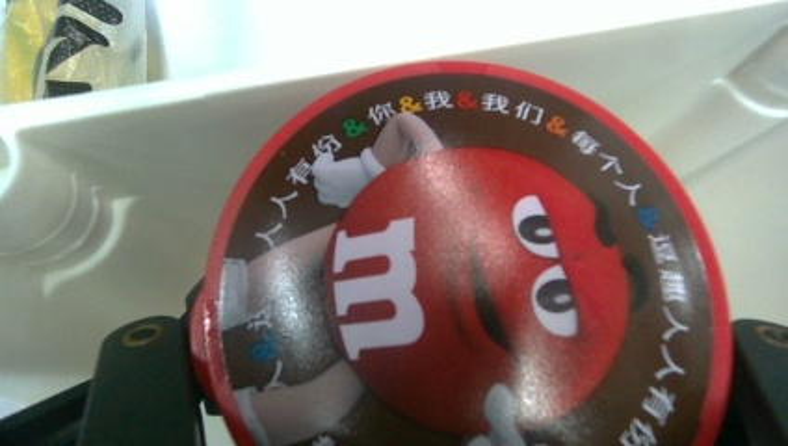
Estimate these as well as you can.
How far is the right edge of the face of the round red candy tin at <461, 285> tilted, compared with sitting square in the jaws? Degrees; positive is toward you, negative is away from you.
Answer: -1
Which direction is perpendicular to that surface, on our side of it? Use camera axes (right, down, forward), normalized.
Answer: [0.03, -0.23, -0.97]
